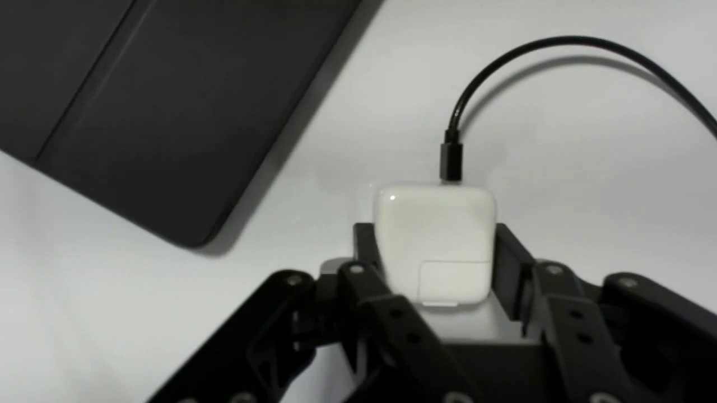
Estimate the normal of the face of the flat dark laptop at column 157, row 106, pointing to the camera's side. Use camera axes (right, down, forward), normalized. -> (0.11, 0.07, -0.99)
